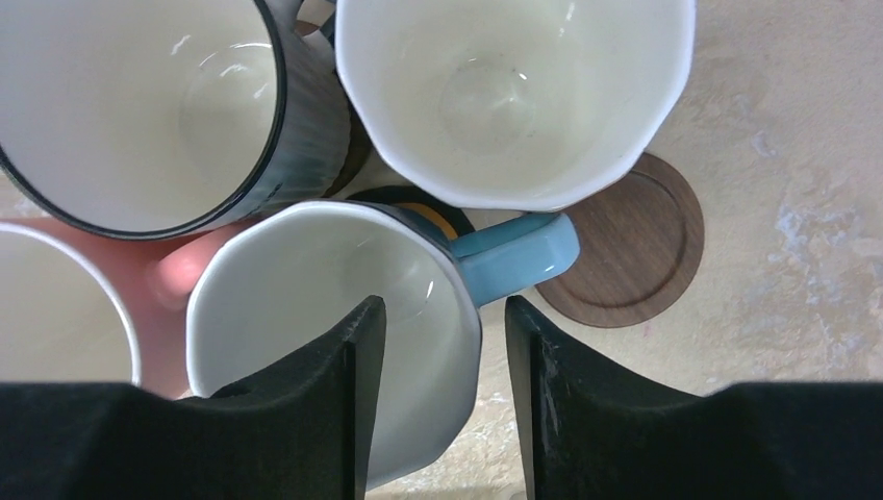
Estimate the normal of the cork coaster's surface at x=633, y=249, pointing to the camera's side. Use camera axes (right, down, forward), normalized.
x=-0.06, y=0.12, z=-0.99
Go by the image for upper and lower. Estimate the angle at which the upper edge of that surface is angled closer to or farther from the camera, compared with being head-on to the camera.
closer to the camera by 8 degrees
